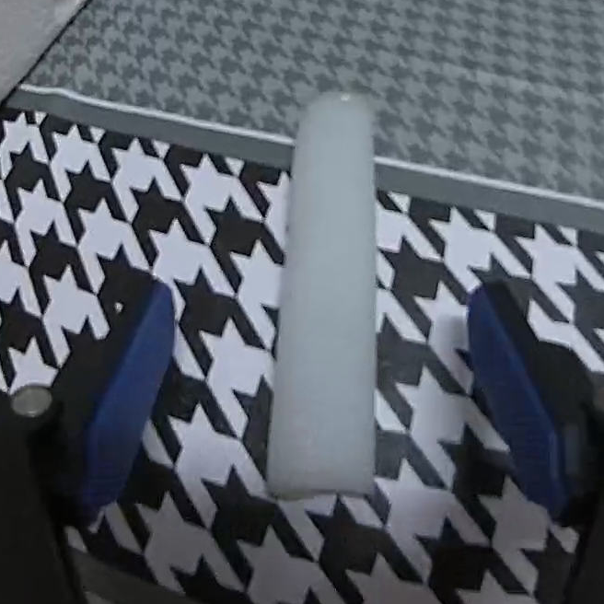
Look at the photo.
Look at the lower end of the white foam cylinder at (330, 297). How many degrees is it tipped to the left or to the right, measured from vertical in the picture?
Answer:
to the left by 2°
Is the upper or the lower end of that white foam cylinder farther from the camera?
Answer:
the upper end
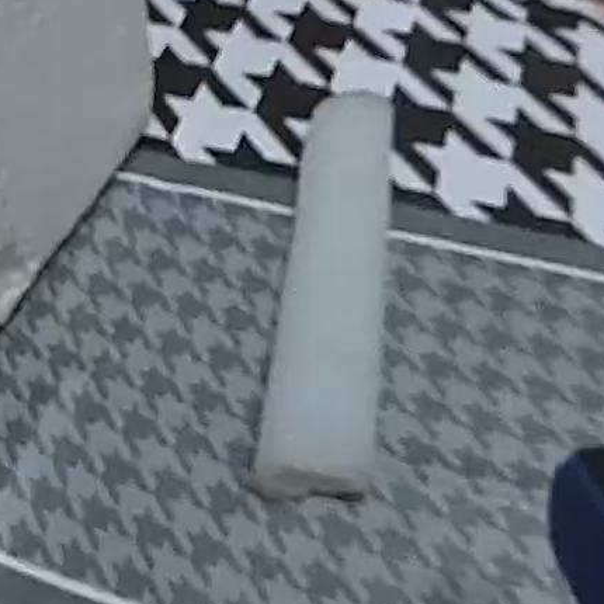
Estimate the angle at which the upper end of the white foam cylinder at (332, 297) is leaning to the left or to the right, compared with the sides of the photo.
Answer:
to the right by 5°
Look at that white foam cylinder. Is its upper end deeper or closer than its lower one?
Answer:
deeper
